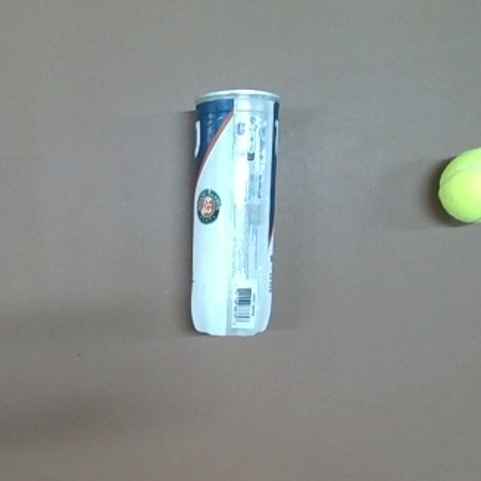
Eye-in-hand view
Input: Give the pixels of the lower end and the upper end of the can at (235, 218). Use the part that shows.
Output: (230, 335) and (240, 90)
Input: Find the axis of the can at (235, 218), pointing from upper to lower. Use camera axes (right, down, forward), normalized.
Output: (-0.03, 1.00, 0.03)
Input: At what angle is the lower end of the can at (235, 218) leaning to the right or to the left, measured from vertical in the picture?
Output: 2° to the left
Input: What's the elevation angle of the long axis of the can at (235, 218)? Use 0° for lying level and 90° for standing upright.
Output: 0°
